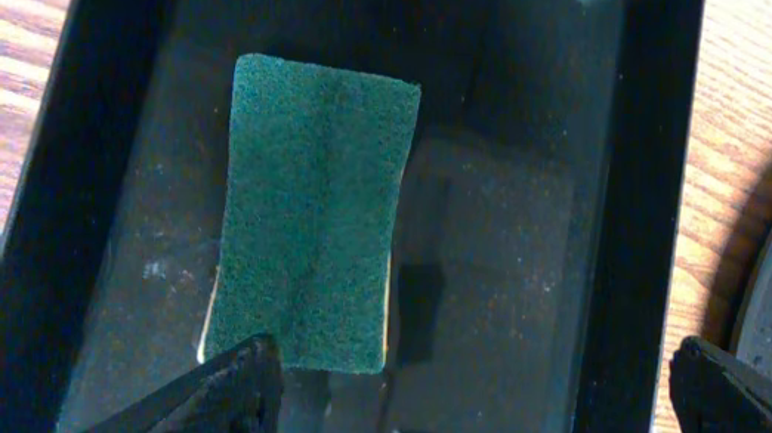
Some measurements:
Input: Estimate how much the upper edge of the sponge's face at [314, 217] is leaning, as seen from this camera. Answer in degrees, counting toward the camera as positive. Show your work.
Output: Normal (right, down, forward): (0.09, -0.02, -1.00)
Result: -1
